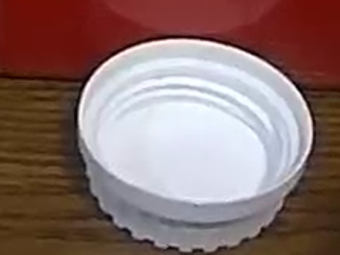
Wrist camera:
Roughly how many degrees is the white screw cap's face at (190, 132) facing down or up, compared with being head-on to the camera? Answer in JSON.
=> {"direction": "up", "degrees": 41}
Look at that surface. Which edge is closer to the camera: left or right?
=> The left edge
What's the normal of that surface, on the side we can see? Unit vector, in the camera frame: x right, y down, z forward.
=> (0.10, -0.65, -0.75)
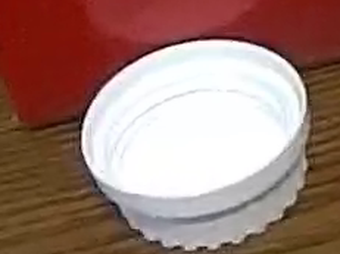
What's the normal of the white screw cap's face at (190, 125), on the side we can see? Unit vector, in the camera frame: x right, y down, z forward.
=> (-0.23, -0.67, -0.70)
